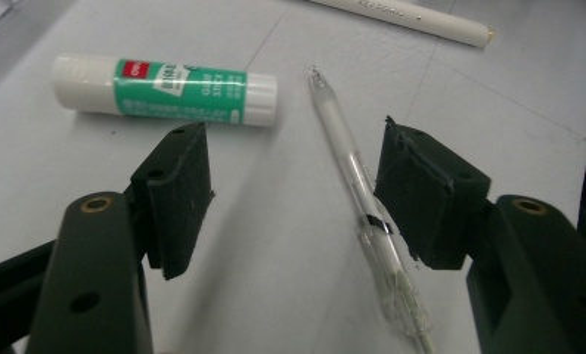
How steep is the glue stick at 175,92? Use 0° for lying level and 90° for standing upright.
0 degrees.
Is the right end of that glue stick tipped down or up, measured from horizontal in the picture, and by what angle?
6 degrees down.
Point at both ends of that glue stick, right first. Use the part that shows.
276,102 and 52,80
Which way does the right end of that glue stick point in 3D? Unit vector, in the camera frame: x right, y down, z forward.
[0.98, 0.08, 0.17]
